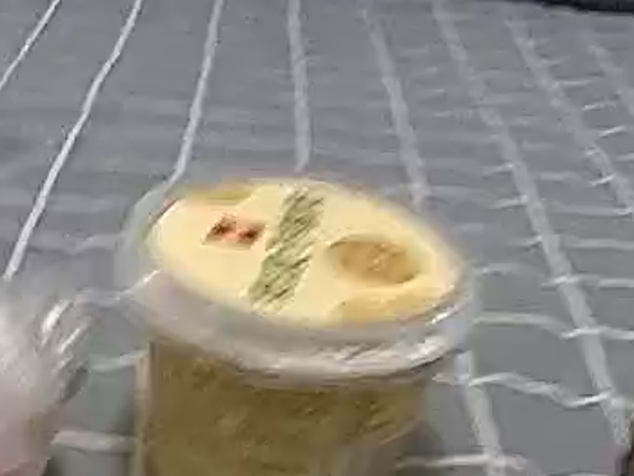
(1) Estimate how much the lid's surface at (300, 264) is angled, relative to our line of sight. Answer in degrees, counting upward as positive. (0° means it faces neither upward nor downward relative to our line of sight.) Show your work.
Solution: Normal (right, down, forward): [0.15, -0.87, -0.47]
Result: 60
